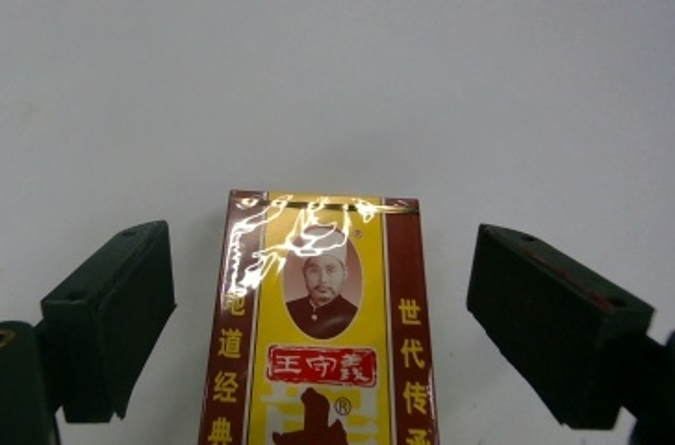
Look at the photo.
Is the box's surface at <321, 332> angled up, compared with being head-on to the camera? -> yes
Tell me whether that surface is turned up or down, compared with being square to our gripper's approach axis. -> up
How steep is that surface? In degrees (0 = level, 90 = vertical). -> 1°
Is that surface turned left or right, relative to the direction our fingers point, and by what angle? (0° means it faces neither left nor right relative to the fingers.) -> 2° right
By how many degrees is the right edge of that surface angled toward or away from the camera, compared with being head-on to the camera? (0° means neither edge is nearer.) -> 7° away
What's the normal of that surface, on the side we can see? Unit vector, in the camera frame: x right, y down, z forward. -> (0.15, -0.41, -0.90)
